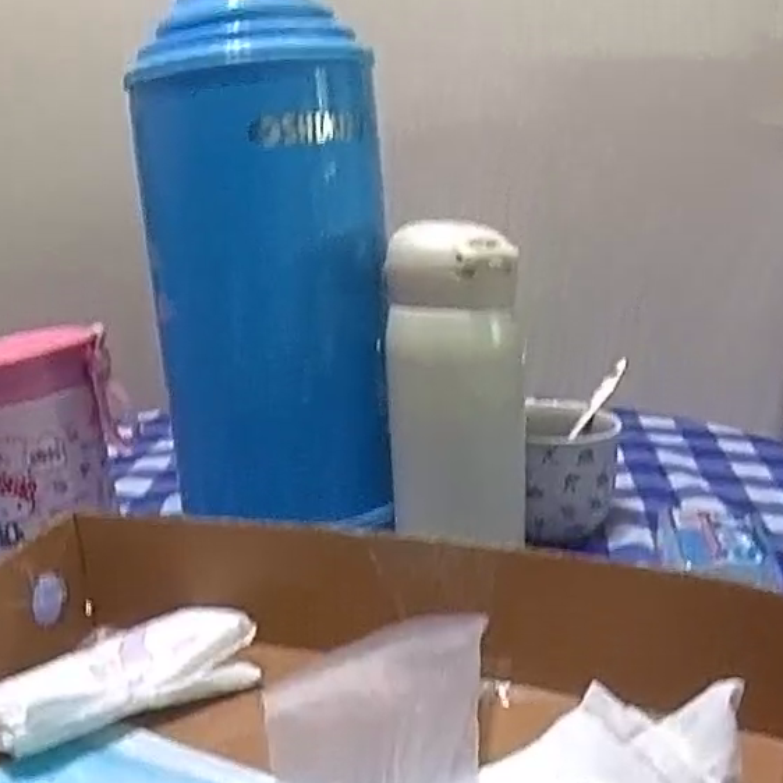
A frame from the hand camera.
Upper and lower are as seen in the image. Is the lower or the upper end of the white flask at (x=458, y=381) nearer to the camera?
upper
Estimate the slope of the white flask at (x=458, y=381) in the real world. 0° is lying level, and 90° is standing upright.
88°
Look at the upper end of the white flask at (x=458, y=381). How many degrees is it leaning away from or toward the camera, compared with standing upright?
1° toward
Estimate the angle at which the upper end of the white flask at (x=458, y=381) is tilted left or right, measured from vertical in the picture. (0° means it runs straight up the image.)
1° left
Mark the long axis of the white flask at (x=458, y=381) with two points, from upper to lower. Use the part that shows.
(x=456, y=220) and (x=459, y=544)
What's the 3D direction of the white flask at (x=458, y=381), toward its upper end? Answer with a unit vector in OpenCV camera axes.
(-0.03, -0.97, -0.26)
